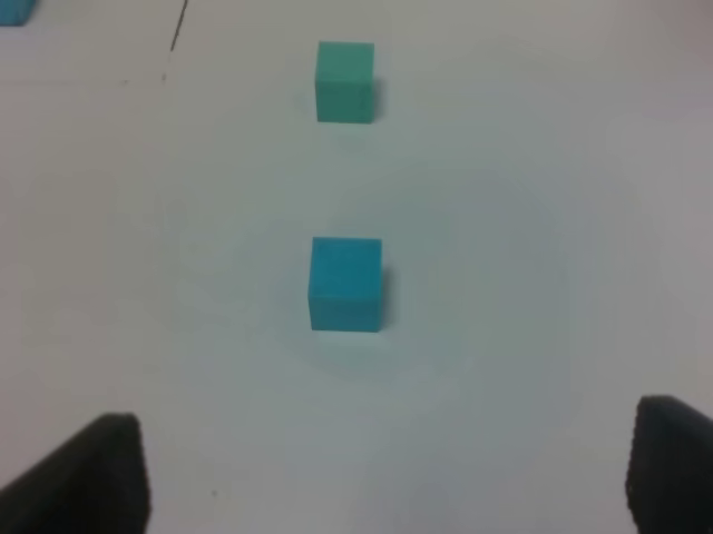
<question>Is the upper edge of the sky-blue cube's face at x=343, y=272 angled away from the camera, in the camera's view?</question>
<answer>yes</answer>
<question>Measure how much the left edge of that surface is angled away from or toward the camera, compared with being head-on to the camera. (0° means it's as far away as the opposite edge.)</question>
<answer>toward the camera by 1°</answer>
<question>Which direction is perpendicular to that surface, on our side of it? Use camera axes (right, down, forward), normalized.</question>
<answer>x=0.03, y=-0.55, z=-0.83</answer>
